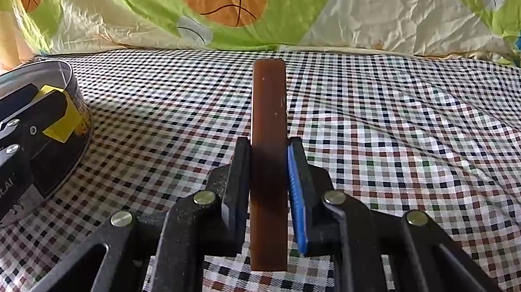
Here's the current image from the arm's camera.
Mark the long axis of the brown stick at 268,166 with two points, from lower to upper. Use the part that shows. 269,270 and 268,59
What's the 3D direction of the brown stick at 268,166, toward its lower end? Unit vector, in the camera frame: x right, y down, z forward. [0.00, 0.98, -0.19]
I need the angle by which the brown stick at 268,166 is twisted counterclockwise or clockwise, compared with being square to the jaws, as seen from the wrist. 0 degrees
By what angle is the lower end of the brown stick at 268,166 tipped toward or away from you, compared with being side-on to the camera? toward me by 8 degrees
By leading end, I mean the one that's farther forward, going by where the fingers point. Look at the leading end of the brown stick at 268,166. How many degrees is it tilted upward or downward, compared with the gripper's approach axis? upward by 49 degrees
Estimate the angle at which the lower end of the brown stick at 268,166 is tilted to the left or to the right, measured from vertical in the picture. 0 degrees
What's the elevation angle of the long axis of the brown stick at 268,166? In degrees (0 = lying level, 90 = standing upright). 38 degrees
